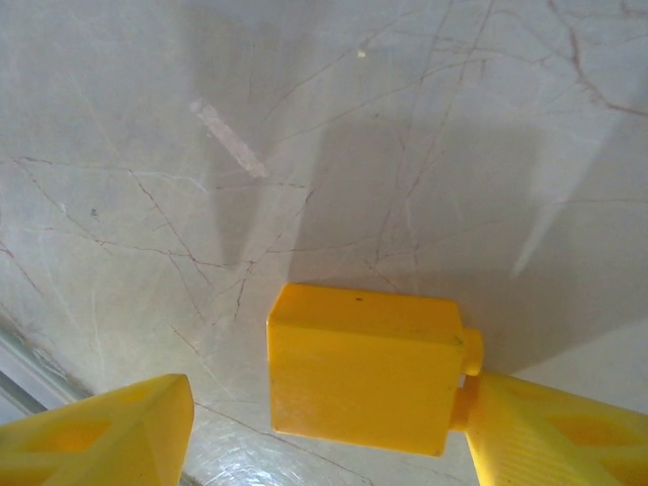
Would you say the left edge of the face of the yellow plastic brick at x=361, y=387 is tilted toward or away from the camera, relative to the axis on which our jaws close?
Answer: away
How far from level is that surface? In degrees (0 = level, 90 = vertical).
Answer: 0 degrees
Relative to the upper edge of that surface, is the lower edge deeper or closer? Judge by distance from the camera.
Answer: deeper
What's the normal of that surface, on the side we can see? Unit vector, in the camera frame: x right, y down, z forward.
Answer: [-0.17, 0.38, -0.91]
